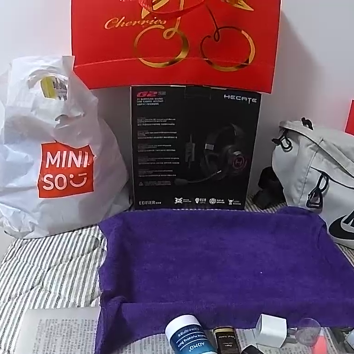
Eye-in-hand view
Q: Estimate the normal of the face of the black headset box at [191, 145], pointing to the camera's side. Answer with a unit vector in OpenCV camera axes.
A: (0.08, 0.35, -0.94)
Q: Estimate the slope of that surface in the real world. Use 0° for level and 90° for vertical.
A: 88 degrees
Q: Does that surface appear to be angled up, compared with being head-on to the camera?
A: nope
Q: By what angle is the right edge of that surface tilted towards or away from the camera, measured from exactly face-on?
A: away by 7 degrees
